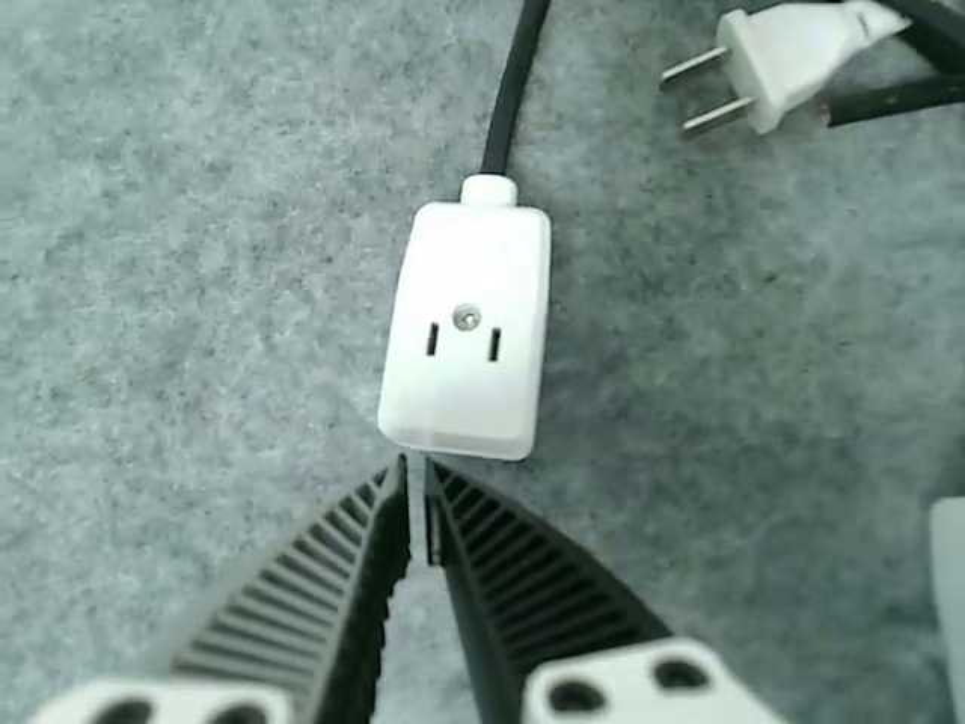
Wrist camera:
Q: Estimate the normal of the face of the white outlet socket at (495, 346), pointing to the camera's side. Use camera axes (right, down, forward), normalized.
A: [-0.11, -0.23, -0.97]
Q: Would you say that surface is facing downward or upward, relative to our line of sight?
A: Up.
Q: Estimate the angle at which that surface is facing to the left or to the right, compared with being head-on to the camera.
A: Left by 5 degrees.
